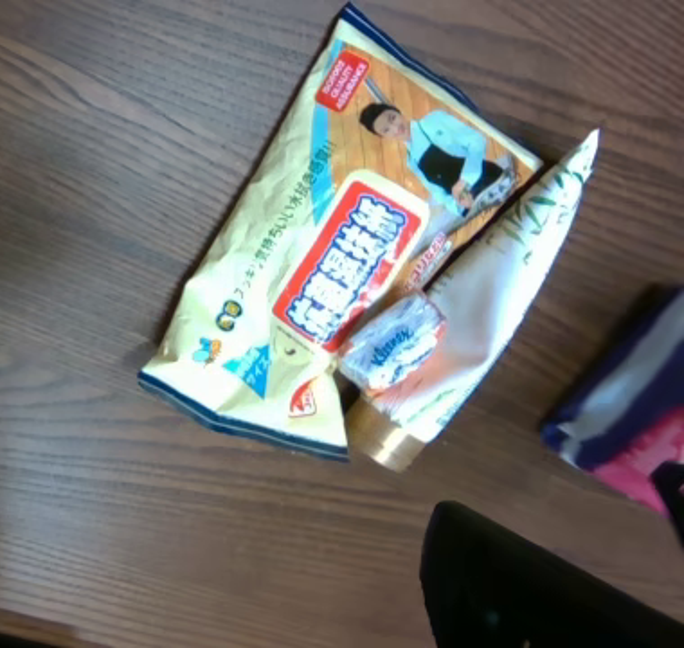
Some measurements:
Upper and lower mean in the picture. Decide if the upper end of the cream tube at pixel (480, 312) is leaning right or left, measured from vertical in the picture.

Right

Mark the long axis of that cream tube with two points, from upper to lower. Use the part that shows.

(594, 131) and (383, 465)

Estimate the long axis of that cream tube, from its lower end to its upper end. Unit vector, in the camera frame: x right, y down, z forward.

x=0.49, y=-0.87, z=0.05

